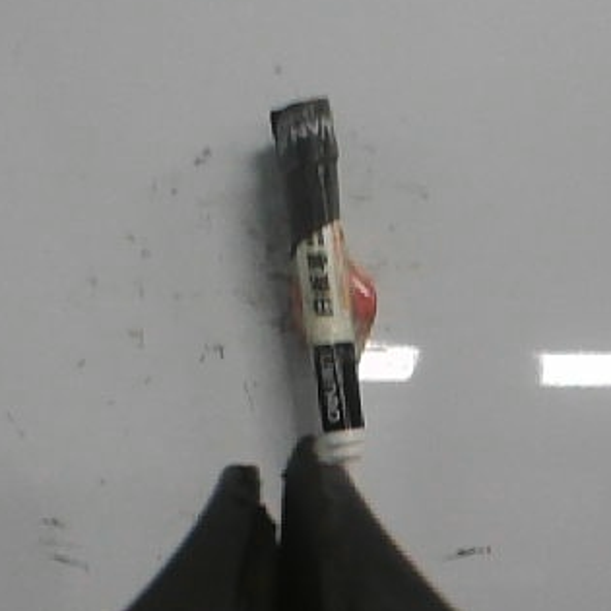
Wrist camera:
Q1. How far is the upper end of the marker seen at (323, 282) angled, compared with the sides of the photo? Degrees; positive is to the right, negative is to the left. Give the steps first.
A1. Ends: upper (299, 101); lower (347, 461)
Result: -8

